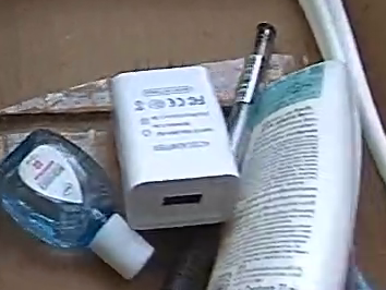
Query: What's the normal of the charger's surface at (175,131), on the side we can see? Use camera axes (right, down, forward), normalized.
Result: x=0.11, y=-0.67, z=-0.74
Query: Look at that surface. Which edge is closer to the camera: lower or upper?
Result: Lower
